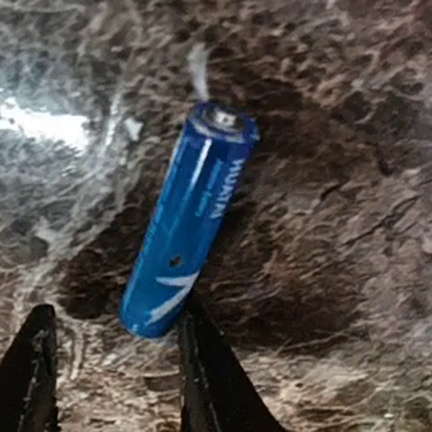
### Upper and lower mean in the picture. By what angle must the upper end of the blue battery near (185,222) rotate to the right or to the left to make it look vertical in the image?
Turn it left by 21 degrees

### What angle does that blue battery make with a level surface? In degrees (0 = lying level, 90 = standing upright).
1 degree

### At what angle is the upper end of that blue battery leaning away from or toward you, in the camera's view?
Toward by 39 degrees

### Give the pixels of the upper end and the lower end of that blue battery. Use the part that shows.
(226,107) and (140,336)

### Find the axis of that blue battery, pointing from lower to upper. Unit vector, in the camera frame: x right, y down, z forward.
(0.30, -0.76, -0.57)

